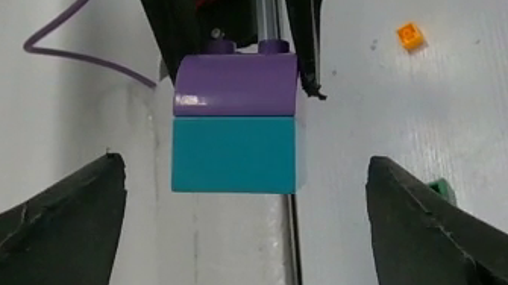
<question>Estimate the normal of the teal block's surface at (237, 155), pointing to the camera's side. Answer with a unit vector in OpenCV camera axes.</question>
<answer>[-0.13, 0.02, -0.99]</answer>
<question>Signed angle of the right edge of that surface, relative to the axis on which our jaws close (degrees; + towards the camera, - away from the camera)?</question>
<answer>6</answer>
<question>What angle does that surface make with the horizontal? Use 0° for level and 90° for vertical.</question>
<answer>31°</answer>
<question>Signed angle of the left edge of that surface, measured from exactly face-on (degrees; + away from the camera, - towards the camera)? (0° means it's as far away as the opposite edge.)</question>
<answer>9</answer>
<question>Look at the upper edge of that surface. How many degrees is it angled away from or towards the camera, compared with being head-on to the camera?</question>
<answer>towards the camera by 3°</answer>
